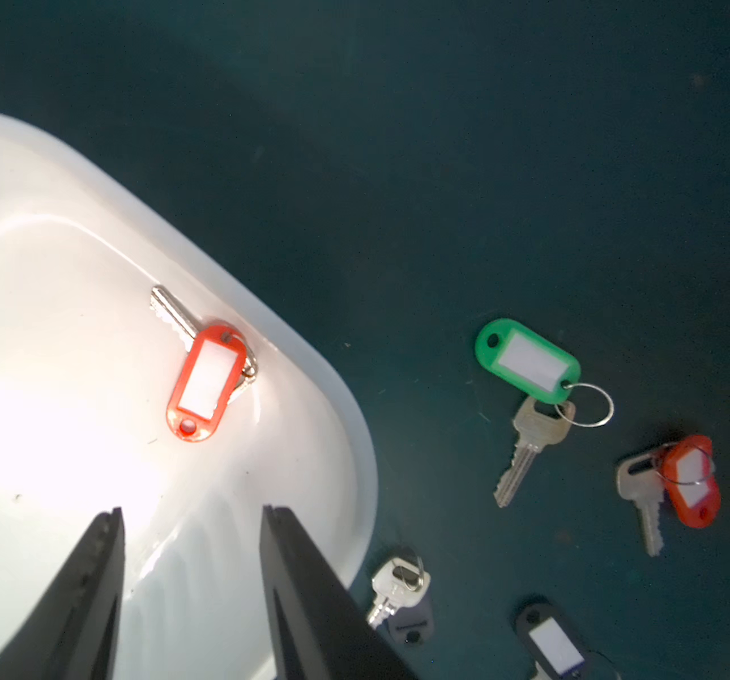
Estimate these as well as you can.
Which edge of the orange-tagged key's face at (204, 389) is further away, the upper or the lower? Lower.
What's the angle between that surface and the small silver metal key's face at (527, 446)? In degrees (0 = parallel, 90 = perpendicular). 1 deg.
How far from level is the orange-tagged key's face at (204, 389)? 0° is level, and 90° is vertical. 4 deg.
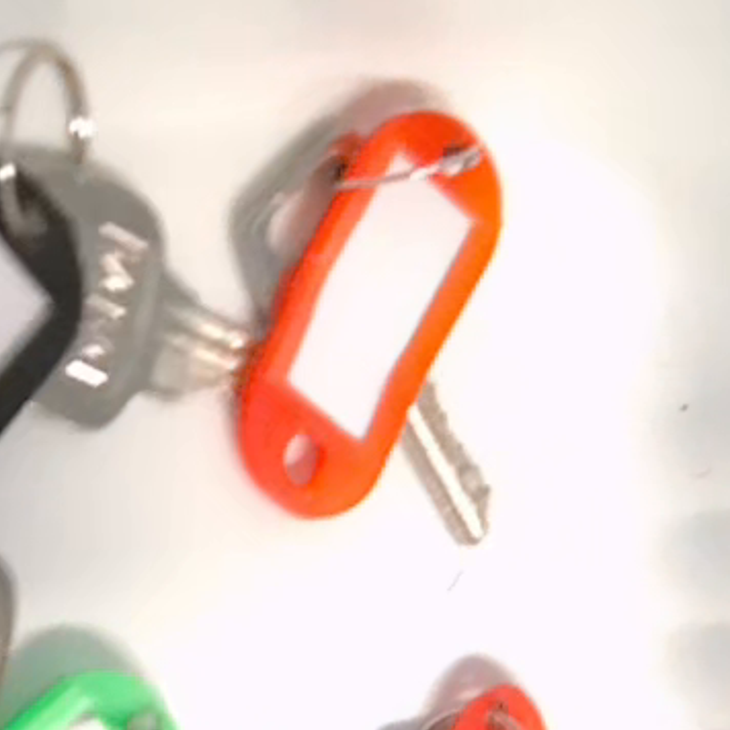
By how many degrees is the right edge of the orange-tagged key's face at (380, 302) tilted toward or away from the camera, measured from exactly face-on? 40 deg away.
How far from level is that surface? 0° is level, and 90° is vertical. 2 deg.
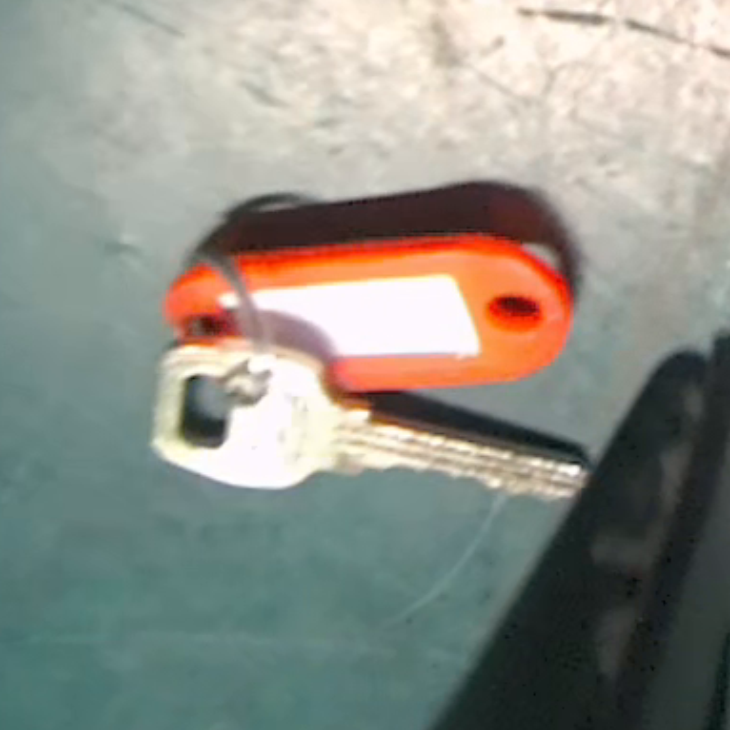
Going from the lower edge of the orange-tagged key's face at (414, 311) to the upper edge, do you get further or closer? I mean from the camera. Closer.
